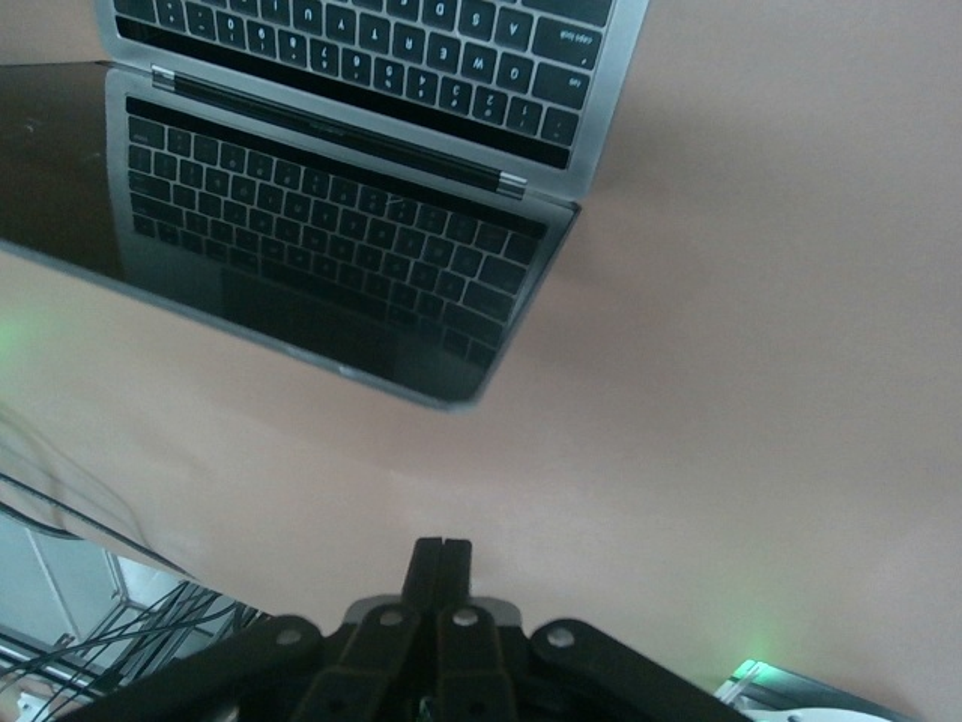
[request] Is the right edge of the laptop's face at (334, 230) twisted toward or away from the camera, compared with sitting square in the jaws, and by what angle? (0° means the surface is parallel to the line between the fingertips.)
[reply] 11 degrees away from the camera
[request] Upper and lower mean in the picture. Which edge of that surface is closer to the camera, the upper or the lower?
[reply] the lower edge
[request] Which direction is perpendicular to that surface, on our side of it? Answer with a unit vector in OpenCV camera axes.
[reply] [0.17, -0.73, -0.66]
